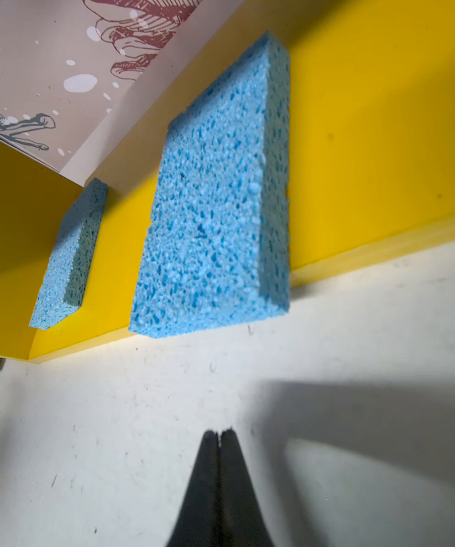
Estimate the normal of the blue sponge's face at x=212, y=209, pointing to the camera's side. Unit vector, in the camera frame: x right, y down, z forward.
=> x=-0.69, y=-0.33, z=-0.64
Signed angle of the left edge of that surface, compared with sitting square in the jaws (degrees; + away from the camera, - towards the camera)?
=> 45
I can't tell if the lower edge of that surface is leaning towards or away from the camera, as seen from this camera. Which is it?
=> towards
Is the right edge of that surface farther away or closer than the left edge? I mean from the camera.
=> closer
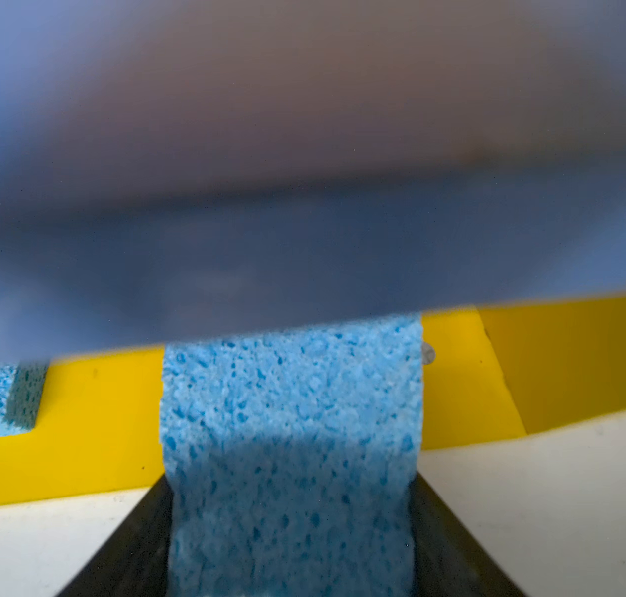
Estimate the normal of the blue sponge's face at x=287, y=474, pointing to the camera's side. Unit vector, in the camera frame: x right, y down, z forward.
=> x=0.07, y=-0.37, z=-0.93
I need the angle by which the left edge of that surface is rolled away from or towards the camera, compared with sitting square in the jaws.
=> 0 degrees
